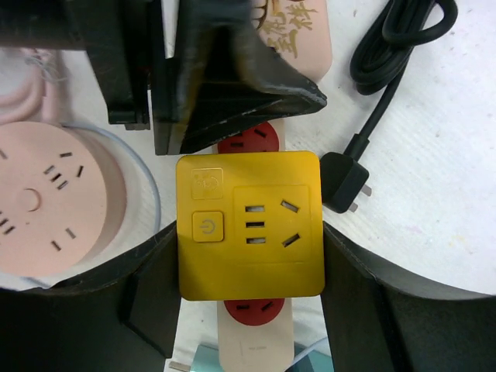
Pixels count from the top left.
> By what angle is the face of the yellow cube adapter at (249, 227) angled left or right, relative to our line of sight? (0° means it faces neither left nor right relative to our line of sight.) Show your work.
Normal (right, down, forward): x=0.01, y=-0.02, z=-1.00
Result: right by 1 degree
